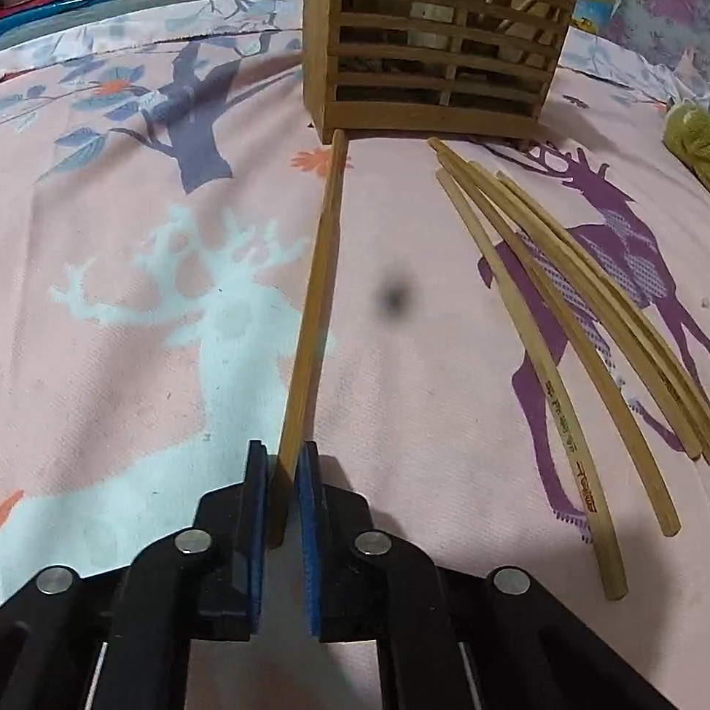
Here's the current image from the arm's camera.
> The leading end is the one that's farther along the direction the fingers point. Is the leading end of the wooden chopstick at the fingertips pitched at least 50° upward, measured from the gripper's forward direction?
no
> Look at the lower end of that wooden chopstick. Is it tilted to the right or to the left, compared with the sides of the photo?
left
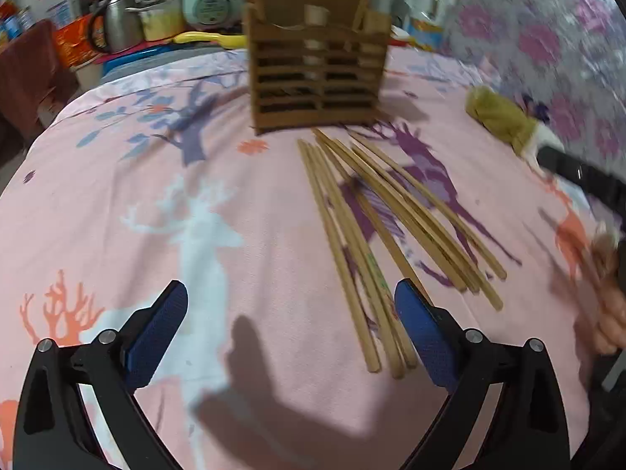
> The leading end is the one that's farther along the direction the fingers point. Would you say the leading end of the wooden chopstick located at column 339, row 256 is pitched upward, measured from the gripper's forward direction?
yes
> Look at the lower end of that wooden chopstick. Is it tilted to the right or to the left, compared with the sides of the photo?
right
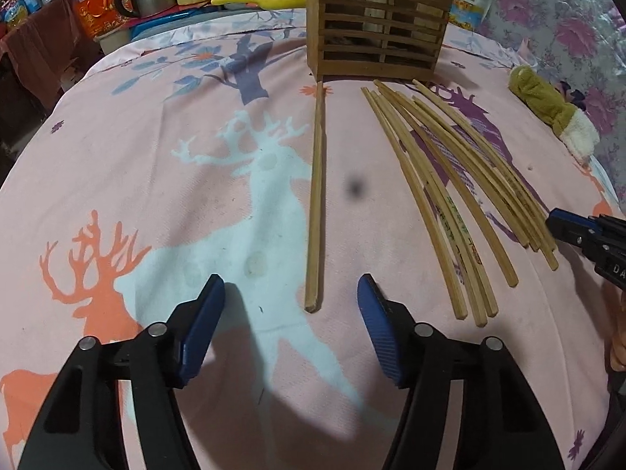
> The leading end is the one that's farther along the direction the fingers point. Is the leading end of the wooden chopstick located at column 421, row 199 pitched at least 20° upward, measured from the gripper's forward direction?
yes
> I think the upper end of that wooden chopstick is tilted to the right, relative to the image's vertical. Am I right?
no
